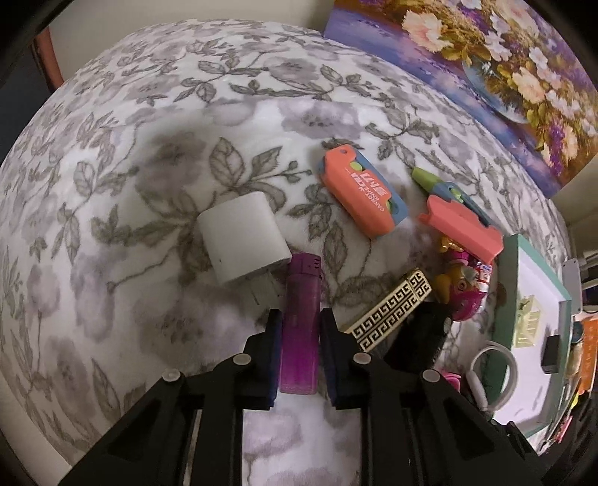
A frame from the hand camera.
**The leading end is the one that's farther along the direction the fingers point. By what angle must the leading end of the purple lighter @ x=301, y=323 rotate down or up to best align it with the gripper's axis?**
turn it down by 50 deg

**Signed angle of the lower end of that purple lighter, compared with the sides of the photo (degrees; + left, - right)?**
4

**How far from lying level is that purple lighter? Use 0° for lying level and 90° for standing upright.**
8 deg

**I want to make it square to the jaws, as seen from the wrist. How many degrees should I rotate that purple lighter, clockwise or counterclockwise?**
turn it counterclockwise by 5 deg

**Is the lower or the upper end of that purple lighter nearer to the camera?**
lower

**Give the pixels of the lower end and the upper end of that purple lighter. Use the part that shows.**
x=296, y=394 and x=306, y=253

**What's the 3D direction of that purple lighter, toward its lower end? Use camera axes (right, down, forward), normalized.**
[-0.07, 0.88, -0.47]

